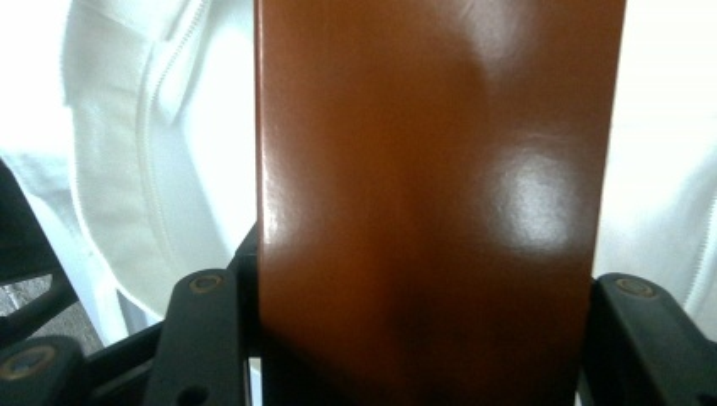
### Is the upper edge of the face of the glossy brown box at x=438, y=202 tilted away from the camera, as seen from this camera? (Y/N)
N

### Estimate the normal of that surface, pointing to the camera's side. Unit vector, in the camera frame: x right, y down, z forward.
x=-0.04, y=0.15, z=-0.99

